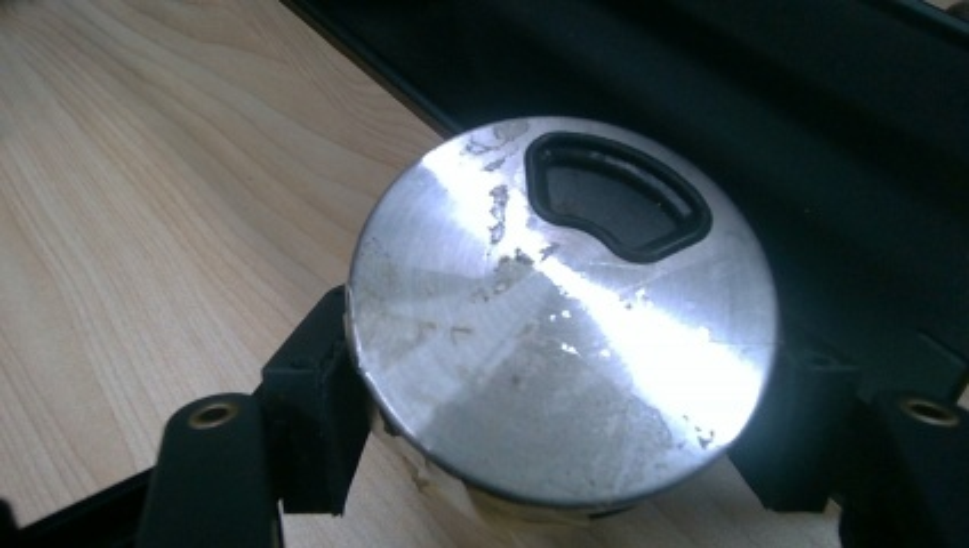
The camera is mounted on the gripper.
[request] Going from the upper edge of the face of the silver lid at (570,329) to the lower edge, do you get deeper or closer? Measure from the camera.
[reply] closer
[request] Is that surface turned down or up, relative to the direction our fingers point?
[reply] up
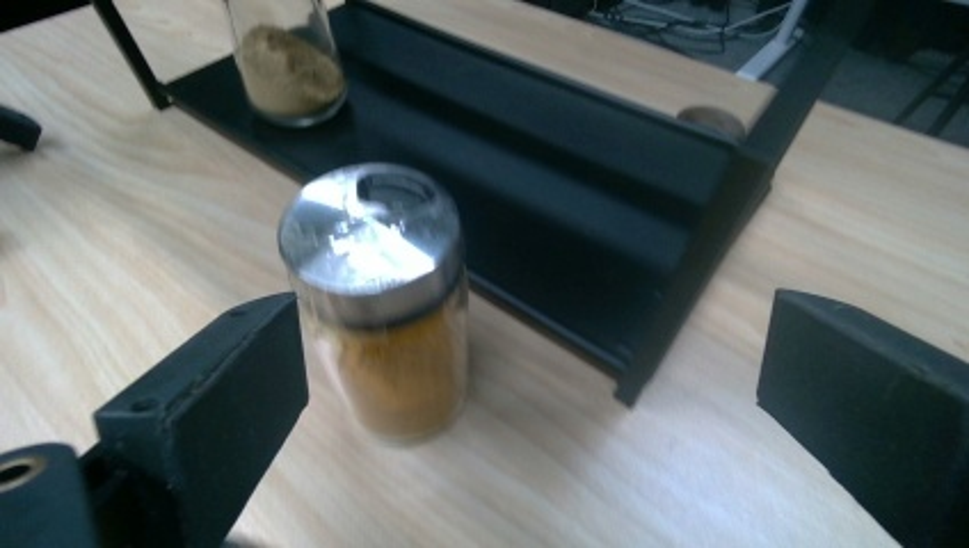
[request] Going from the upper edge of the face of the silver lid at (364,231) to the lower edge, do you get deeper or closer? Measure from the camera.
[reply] closer
